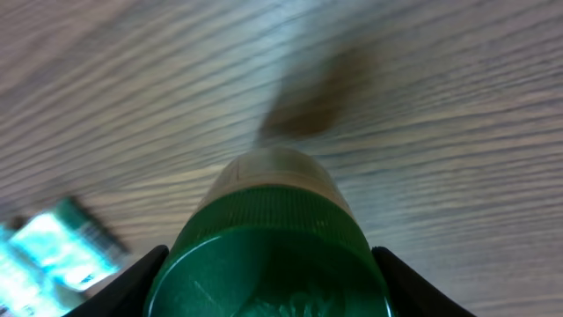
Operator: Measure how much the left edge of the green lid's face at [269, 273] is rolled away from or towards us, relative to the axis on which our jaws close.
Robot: 0 deg
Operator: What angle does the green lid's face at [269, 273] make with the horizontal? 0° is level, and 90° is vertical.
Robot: 17 deg
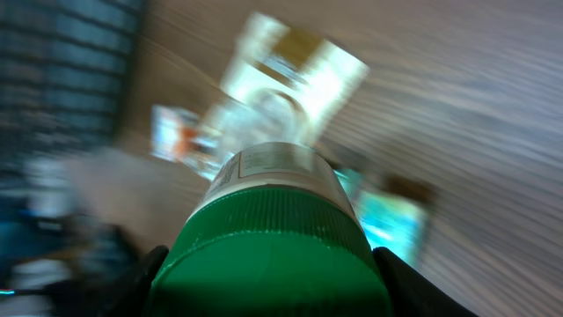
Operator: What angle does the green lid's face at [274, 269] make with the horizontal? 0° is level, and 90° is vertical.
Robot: 36 deg
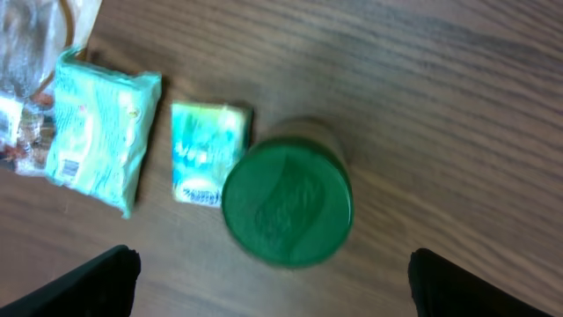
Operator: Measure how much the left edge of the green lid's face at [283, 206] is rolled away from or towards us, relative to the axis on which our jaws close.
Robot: away by 8 deg
